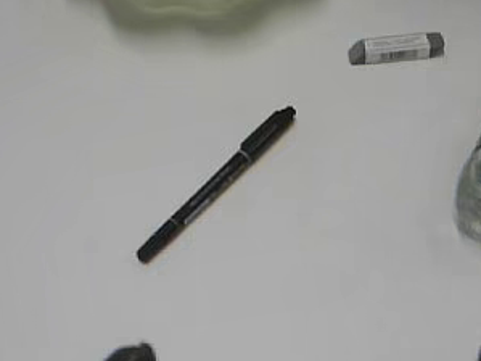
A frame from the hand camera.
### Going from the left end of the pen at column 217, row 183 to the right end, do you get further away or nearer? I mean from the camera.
further away

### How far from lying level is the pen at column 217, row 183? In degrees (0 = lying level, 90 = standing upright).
1°

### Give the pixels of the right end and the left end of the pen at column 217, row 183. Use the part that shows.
column 293, row 108 and column 140, row 260

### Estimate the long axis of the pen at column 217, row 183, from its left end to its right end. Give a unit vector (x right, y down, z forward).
[0.63, -0.64, 0.43]

